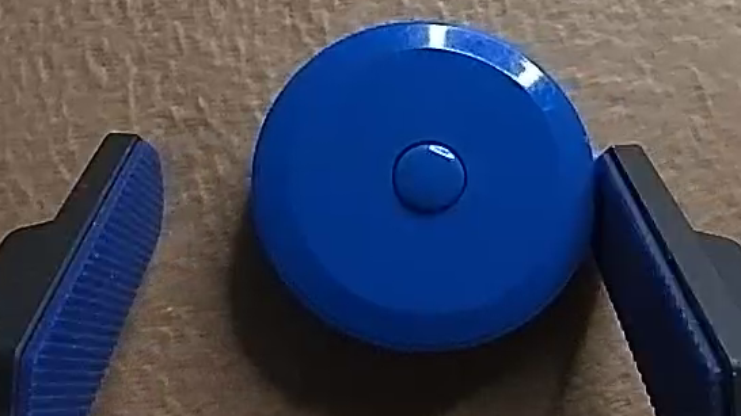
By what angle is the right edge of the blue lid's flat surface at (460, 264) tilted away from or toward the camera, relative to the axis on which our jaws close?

0 deg.

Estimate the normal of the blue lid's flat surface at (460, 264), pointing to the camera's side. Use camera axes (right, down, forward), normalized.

[0.01, -0.04, -1.00]

